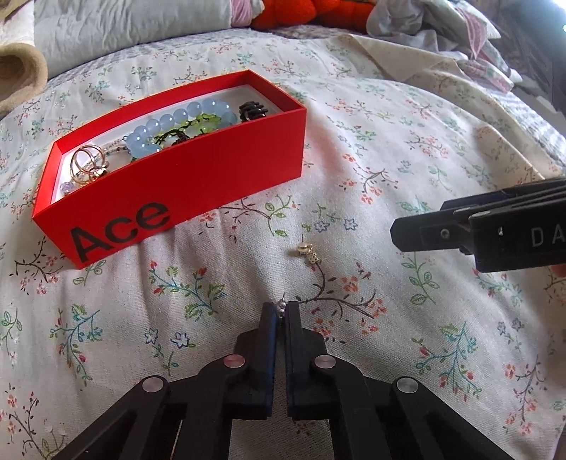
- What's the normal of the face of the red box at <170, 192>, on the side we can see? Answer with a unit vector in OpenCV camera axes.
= (0.48, 0.71, -0.52)
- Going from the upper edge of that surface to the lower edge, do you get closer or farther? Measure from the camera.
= farther
